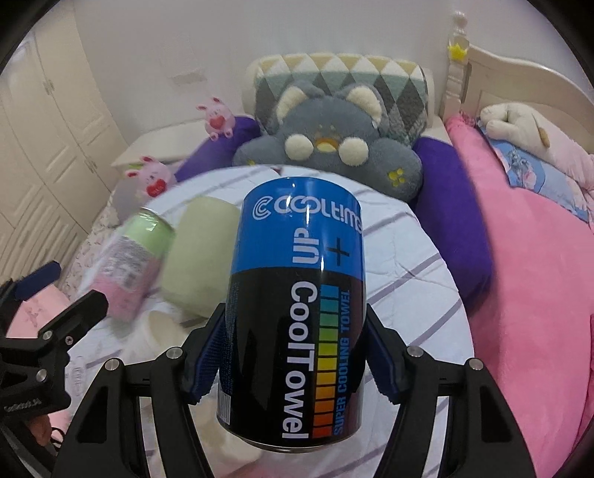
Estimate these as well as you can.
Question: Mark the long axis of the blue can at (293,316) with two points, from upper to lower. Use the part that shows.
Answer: (298,177) and (287,451)

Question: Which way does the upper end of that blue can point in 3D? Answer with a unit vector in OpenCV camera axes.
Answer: (0.03, -0.92, 0.40)

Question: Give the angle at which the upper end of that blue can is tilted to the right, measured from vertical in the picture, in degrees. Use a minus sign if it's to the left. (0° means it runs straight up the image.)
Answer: 2

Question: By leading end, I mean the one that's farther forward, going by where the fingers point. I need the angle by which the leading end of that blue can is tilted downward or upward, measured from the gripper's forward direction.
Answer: 54 deg up.

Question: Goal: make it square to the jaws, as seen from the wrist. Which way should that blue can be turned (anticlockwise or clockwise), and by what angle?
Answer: Turn it 3 deg anticlockwise.

